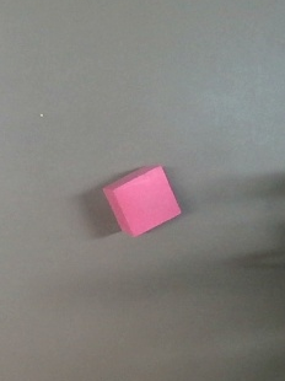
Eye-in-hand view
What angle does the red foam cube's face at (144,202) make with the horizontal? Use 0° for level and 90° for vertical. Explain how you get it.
Normal (right, down, forward): (0.24, 0.03, -0.97)
Up: (0.25, 0.05, -0.97)
Result: 1 degree.
